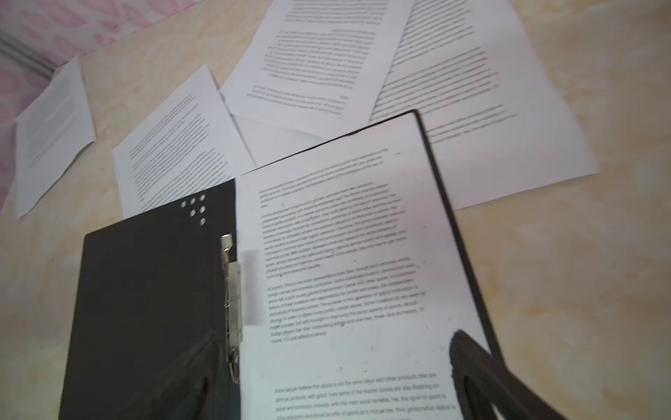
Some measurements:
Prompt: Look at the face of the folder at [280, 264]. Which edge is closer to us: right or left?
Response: right

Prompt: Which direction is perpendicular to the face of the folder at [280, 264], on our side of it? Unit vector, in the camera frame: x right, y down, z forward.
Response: x=-0.30, y=-0.26, z=-0.92

